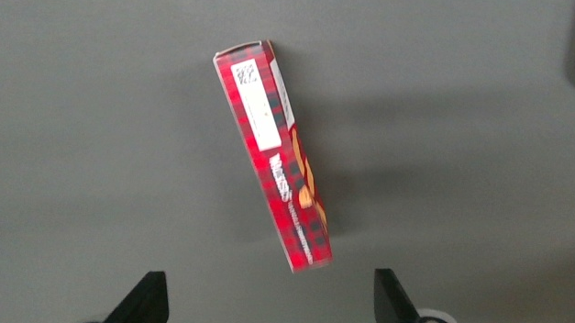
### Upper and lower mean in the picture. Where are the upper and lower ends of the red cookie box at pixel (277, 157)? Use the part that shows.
(237, 45) and (316, 266)

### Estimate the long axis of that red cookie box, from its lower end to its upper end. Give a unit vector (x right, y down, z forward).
[-0.32, -0.90, -0.30]

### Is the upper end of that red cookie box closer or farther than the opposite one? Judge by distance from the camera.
Closer

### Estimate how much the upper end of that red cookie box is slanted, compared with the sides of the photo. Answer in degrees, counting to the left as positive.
20

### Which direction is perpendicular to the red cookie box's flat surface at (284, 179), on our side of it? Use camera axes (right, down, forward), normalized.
[-0.02, 0.33, -0.94]

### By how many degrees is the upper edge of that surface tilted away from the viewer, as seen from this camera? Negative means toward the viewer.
-22

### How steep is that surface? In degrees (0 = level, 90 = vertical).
2°

